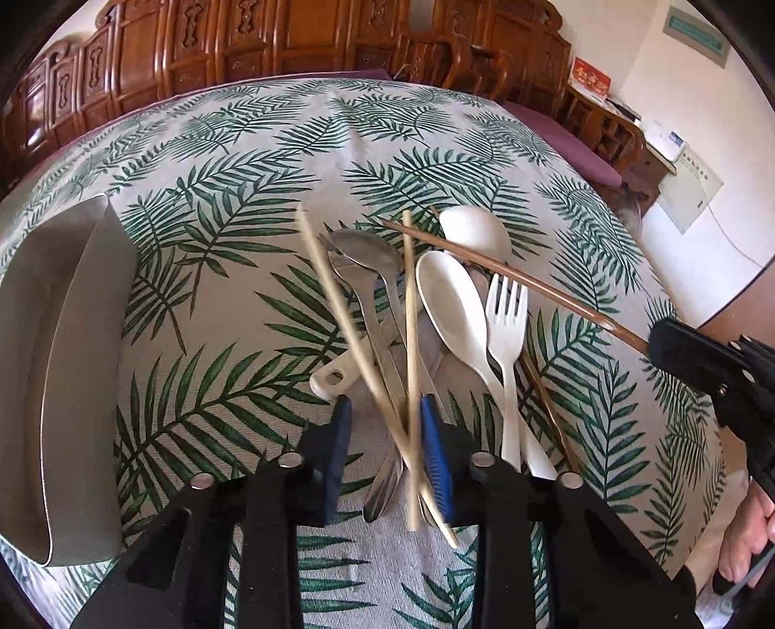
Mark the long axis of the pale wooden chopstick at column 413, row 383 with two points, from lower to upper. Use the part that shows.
column 415, row 530 and column 407, row 234

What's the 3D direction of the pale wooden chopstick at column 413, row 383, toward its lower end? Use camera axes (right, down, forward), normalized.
(0.00, 0.88, -0.48)

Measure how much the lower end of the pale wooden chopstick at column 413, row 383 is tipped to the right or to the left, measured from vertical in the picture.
2° to the right.

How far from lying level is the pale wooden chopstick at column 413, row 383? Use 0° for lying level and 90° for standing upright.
4°.

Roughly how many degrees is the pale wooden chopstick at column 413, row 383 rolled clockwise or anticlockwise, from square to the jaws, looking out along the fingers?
0°.

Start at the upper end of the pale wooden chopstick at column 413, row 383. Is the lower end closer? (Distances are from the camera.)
Yes.

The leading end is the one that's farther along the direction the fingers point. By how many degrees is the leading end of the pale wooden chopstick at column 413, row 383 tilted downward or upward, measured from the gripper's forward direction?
49° upward.

